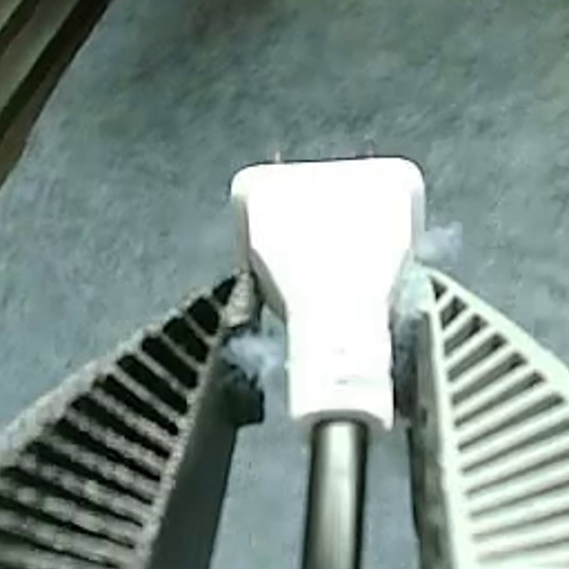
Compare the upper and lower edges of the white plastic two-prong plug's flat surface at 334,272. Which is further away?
Upper
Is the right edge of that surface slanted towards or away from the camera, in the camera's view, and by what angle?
5 deg towards
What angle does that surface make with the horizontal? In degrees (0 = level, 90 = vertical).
28 deg
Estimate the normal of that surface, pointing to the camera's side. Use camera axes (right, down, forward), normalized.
x=-0.12, y=-0.51, z=-0.85
